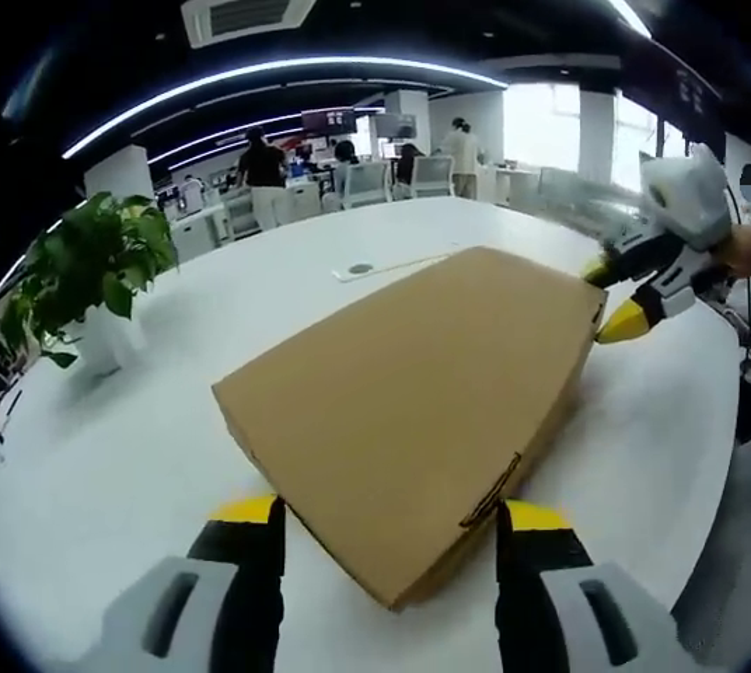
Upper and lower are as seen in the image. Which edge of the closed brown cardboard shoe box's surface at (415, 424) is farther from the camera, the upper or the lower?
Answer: upper
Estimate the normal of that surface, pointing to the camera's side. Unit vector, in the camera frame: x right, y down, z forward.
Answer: (-0.06, -0.77, -0.64)
